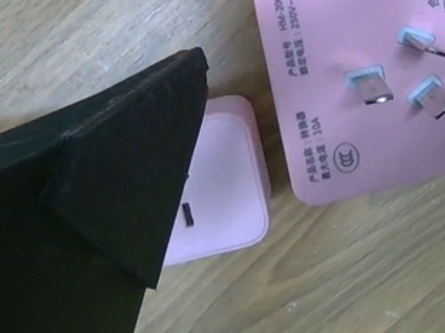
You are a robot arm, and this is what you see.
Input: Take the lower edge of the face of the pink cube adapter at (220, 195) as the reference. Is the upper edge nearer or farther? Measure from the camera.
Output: nearer
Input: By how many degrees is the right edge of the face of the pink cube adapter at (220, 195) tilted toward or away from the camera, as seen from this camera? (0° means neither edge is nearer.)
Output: 8° toward the camera
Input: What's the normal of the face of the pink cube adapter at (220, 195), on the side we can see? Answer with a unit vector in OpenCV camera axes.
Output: x=-0.12, y=0.37, z=-0.92
